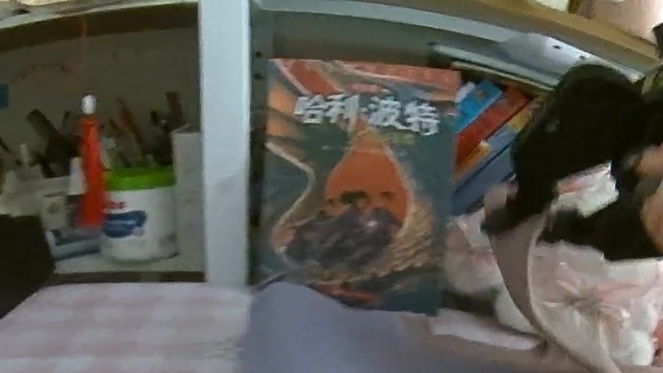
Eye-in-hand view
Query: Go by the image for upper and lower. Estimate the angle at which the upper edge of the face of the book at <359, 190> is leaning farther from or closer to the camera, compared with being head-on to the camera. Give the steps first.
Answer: Normal (right, down, forward): x=-0.18, y=-0.12, z=-0.98
Result: Farther by 7 deg
